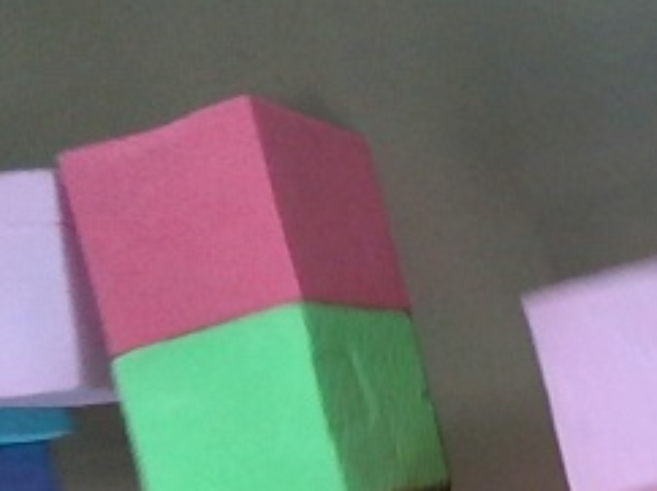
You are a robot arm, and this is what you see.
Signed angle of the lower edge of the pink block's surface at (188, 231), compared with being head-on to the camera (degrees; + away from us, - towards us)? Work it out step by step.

Normal (right, down, forward): [-0.50, -0.10, -0.86]
Result: -8

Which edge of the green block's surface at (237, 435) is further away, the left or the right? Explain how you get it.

Normal (right, down, forward): [-0.51, -0.15, -0.85]
Result: left

